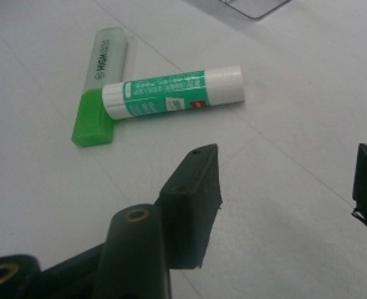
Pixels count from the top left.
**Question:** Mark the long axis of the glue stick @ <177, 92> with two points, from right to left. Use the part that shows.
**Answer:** <243, 83> and <103, 103>

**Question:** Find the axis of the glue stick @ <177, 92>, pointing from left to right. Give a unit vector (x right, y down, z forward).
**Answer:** [0.96, -0.15, -0.23]

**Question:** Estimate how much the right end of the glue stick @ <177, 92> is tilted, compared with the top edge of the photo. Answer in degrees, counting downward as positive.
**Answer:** -8

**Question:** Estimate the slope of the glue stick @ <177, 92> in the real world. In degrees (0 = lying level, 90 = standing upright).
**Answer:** 0°

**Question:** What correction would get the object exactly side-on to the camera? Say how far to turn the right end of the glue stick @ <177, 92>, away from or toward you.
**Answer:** turn it away from me by 13°

